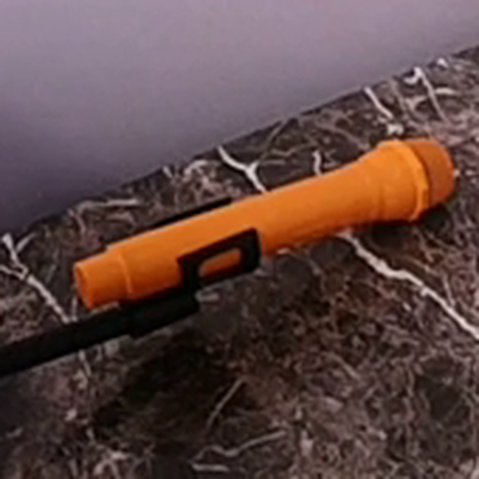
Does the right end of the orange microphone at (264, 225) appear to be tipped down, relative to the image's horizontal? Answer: nope
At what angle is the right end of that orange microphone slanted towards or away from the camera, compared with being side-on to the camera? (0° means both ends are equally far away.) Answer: away by 25°
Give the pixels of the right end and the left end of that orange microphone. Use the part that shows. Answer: (453, 166) and (75, 285)
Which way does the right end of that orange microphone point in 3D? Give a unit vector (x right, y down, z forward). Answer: (0.88, -0.28, 0.39)
